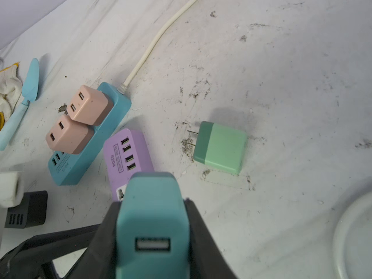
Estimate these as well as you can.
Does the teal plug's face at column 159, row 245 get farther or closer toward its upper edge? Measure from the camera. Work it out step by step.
Normal (right, down, forward): x=0.17, y=0.21, z=-0.96
Result: Closer.
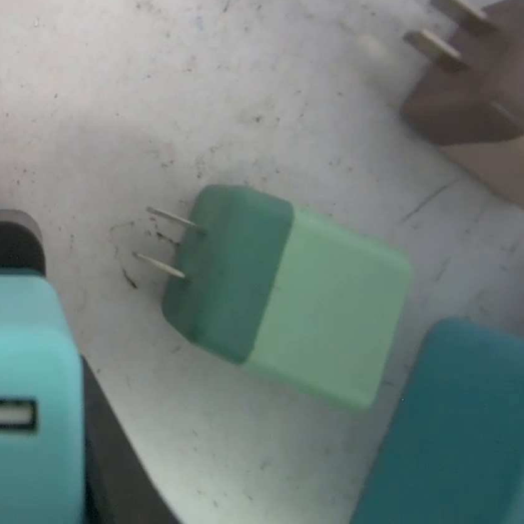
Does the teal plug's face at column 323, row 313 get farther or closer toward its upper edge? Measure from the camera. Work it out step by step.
Normal (right, down, forward): x=0.51, y=0.15, z=-0.85
Result: Closer.
